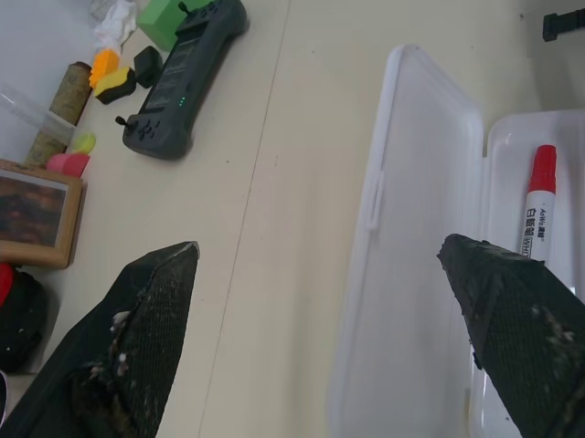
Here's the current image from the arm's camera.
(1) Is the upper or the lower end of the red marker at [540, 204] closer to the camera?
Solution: Lower.
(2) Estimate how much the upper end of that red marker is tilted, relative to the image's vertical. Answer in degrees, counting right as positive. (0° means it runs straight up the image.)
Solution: 7
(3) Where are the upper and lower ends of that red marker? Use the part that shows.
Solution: [547, 145] and [532, 261]
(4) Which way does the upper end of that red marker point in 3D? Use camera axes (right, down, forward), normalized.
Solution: (0.31, -0.91, 0.28)
